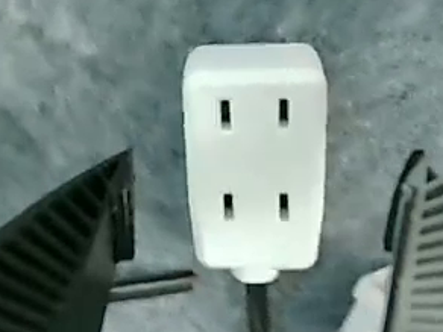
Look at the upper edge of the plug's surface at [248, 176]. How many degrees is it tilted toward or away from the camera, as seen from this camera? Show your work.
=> Normal (right, down, forward): x=-0.04, y=0.43, z=-0.90
Result: toward by 27 degrees
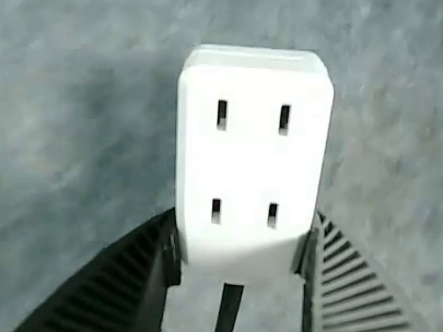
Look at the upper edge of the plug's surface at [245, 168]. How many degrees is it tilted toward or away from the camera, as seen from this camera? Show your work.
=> Normal (right, down, forward): x=-0.11, y=0.46, z=-0.88
Result: toward by 28 degrees
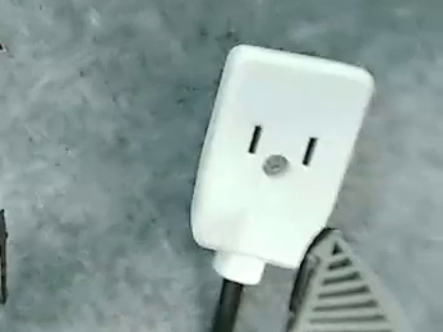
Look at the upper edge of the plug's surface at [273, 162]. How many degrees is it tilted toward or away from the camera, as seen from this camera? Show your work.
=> Normal (right, down, forward): x=0.02, y=0.21, z=-0.98
Result: toward by 12 degrees
